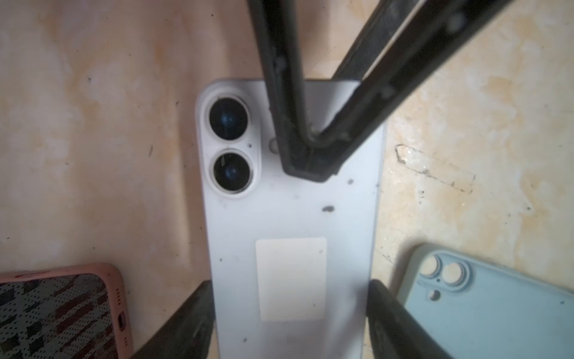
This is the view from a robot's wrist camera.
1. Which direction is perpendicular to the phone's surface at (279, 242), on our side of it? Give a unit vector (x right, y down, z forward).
x=-0.01, y=0.25, z=-0.97
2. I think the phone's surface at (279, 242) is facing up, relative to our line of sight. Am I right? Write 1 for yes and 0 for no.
0
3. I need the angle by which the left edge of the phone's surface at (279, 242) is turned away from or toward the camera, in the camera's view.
Away from the camera by 3 degrees
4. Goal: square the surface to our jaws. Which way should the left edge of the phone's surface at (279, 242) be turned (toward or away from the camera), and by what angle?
0 degrees
